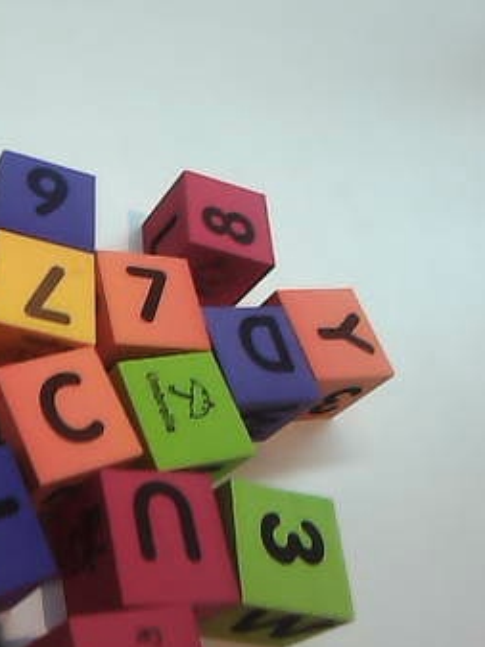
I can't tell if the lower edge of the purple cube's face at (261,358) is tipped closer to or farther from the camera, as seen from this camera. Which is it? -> Closer
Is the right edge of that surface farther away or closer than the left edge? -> Farther away
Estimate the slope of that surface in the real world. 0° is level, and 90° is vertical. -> 1 deg
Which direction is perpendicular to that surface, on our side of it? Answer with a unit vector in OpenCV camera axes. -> x=0.53, y=-0.50, z=-0.68
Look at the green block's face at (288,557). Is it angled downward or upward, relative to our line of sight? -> Up
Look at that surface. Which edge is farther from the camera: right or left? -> The right edge
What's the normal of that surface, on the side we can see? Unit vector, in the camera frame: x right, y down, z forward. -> x=0.54, y=-0.50, z=-0.68
